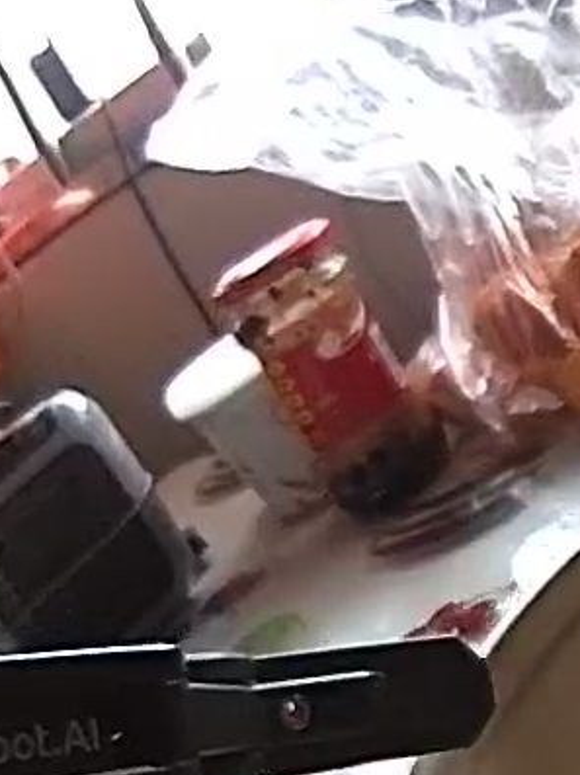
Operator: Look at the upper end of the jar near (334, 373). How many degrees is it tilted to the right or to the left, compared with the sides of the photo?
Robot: To the left by 28°.
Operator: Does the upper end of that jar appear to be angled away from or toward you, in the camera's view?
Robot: Toward me.
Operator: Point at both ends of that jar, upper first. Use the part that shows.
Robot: (267, 242) and (405, 503)
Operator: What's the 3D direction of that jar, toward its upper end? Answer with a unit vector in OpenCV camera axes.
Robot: x=-0.50, y=-0.84, z=-0.23
